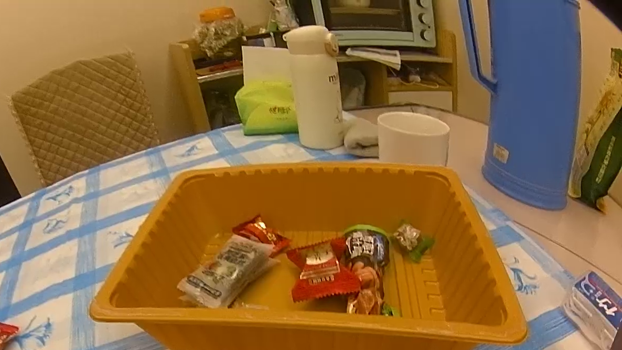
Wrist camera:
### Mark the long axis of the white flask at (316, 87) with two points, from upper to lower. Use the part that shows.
(308, 25) and (320, 149)

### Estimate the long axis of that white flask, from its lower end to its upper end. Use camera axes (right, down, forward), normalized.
(-0.03, -0.91, -0.41)

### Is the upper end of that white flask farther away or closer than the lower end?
closer

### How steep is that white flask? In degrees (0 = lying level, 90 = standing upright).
88 deg

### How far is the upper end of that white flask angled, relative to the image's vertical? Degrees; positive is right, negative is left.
-6

